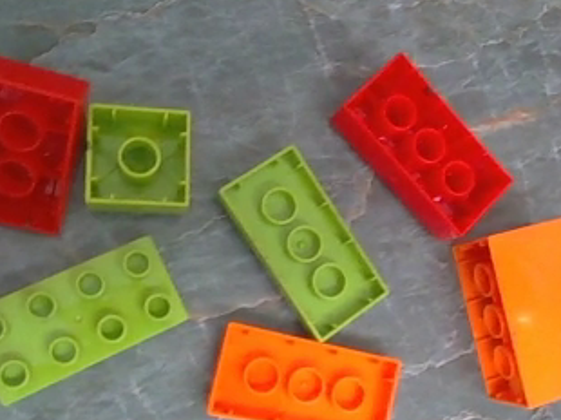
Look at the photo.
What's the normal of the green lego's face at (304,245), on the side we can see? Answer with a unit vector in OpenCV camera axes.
[0.17, -0.13, -0.98]

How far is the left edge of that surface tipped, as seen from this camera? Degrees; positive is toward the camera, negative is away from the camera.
12

